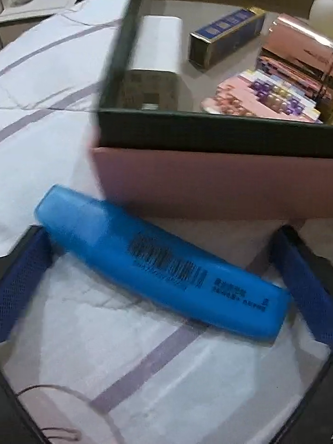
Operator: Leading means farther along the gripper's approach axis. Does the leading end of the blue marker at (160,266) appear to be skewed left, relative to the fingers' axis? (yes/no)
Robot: Yes
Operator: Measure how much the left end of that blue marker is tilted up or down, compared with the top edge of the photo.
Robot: 26 degrees up
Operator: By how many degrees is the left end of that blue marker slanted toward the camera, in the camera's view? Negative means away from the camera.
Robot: -3
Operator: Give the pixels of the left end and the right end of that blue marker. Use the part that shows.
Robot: (41,199) and (285,318)
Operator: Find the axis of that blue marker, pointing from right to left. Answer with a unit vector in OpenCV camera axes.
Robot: x=-0.90, y=-0.44, z=0.10
